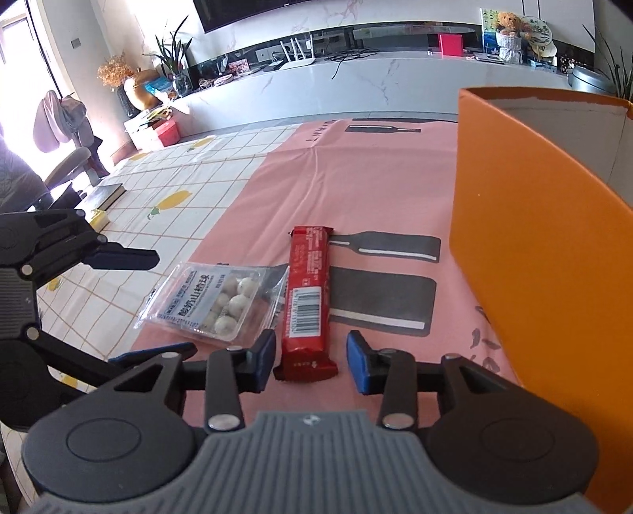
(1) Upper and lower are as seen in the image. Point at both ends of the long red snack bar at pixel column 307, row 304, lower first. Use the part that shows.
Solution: column 304, row 381 and column 310, row 226
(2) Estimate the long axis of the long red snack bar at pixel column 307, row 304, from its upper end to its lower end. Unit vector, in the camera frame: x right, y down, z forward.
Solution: [-0.01, 0.70, -0.71]
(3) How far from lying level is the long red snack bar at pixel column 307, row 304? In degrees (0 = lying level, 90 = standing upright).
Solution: 2°
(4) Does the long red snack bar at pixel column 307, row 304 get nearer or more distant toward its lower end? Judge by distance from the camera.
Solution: nearer
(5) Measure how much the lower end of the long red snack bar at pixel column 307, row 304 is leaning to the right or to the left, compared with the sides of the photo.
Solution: left by 2°
